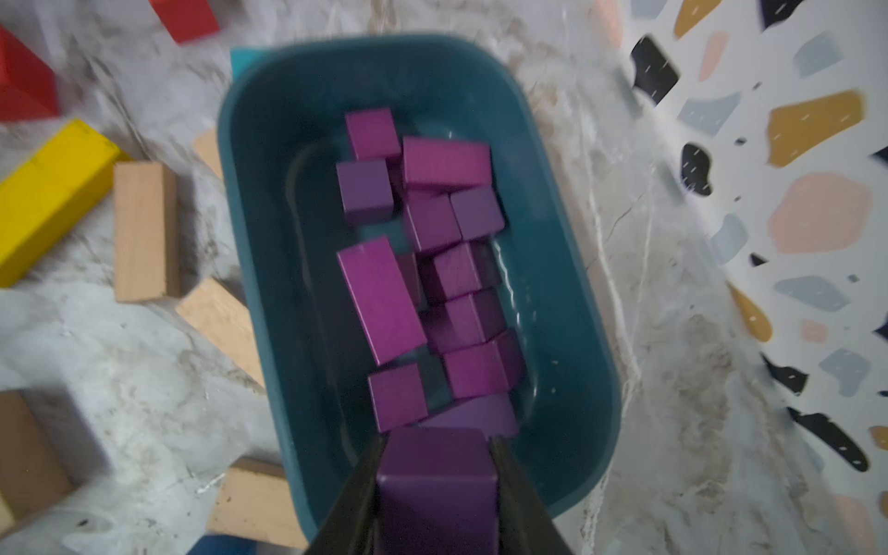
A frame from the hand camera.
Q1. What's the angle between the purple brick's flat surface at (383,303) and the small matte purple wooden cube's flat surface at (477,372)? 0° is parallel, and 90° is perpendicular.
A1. 21°.

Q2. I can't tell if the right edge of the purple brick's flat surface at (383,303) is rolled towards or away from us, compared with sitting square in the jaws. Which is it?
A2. Away.

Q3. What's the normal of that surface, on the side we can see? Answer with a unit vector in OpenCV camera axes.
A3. [0.23, -0.16, -0.96]

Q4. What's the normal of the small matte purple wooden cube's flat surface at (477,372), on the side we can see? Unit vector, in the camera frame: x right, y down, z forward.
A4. [-0.10, -0.01, -0.99]

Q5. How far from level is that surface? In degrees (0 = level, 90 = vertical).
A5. 22°.

